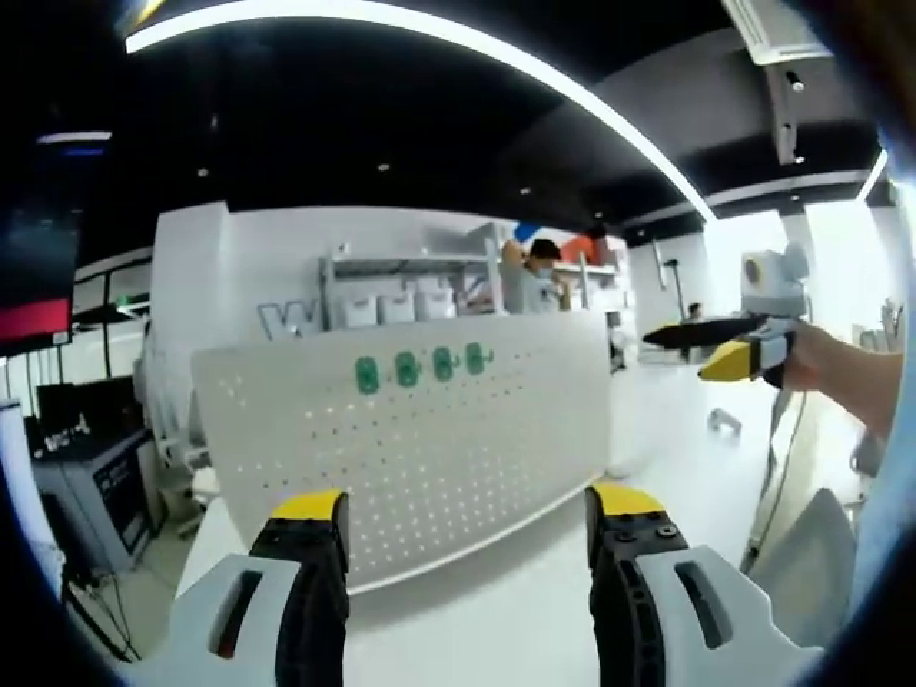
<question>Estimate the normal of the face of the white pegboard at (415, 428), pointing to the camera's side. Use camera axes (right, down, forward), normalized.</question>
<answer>x=0.49, y=-0.04, z=-0.87</answer>
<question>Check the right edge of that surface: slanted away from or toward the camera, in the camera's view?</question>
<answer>away</answer>
